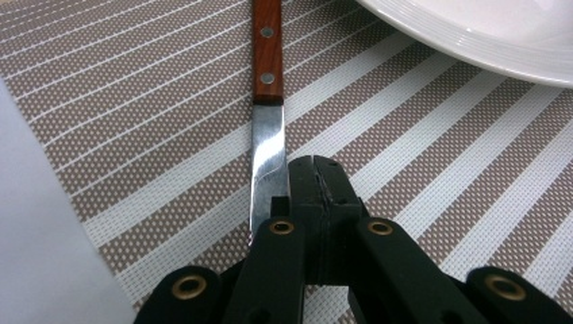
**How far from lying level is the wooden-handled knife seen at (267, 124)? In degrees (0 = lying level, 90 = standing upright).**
4 degrees.

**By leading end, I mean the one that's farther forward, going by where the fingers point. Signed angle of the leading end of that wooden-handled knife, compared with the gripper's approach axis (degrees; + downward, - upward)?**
-52

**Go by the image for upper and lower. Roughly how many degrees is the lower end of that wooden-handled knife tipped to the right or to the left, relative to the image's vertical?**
0 degrees.

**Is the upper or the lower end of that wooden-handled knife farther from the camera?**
Upper.

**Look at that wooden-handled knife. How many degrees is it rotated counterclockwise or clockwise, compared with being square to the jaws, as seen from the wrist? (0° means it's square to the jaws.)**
1 degree CCW.

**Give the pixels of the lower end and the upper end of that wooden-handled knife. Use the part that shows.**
(267, 236) and (268, 0)

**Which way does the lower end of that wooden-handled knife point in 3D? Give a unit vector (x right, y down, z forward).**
(0.02, 0.94, -0.35)

